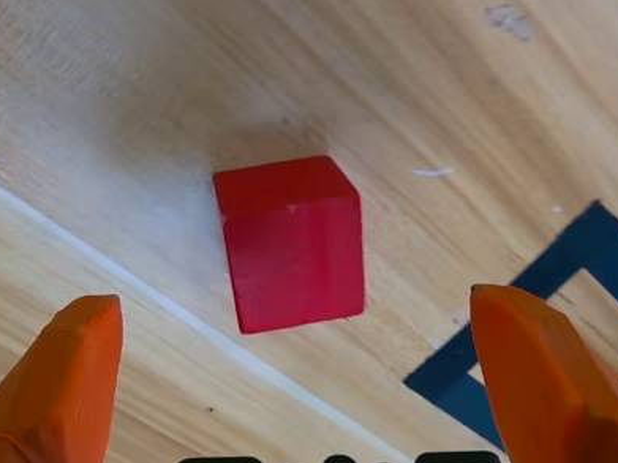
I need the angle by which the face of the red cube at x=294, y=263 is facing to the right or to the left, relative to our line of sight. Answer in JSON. {"direction": "right", "degrees": 14}
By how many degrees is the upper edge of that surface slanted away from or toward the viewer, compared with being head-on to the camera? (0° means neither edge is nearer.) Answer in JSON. {"direction": "toward", "degrees": 26}
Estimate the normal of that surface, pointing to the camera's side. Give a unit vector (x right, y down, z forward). (0.24, 0.38, -0.89)
